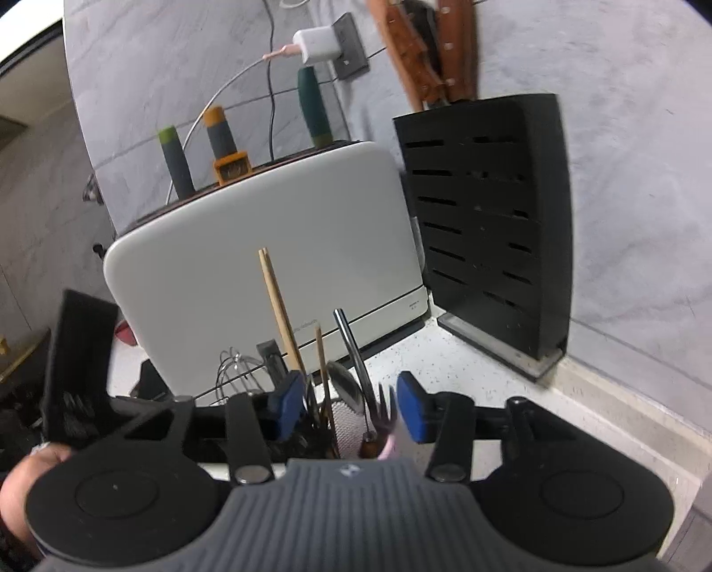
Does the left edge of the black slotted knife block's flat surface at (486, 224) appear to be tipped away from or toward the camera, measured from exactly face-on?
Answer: away
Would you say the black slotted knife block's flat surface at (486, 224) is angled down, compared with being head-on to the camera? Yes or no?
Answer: yes
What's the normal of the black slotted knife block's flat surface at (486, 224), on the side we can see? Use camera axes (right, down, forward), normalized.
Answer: x=-0.86, y=0.40, z=-0.31
